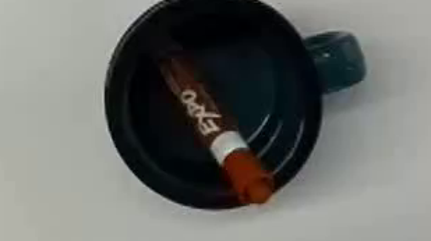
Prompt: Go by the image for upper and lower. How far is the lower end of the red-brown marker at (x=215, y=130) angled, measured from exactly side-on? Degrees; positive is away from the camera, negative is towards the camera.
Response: -41

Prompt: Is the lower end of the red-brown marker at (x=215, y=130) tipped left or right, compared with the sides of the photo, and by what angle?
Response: Right by 35°.

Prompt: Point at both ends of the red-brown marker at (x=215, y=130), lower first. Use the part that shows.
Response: (x=265, y=202) and (x=164, y=55)

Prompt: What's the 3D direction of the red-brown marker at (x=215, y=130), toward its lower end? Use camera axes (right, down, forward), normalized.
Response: x=0.42, y=0.62, z=-0.66

